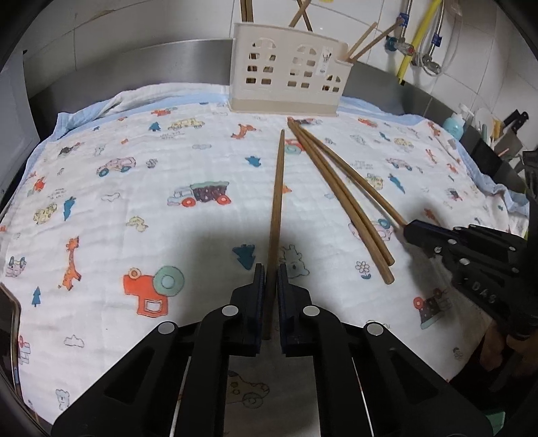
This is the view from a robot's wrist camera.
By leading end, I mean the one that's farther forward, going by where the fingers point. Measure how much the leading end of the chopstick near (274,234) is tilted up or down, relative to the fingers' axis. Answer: up by 36°
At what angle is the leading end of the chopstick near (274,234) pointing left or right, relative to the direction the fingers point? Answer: right by 6°
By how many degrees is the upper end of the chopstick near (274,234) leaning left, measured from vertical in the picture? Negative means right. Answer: -5
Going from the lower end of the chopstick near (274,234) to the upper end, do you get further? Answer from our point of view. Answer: yes
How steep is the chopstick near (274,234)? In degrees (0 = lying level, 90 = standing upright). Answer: 0°
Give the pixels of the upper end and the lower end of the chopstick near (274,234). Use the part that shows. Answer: (282,129) and (265,339)
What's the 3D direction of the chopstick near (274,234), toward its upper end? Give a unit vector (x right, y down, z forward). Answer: (0.08, -0.77, 0.63)
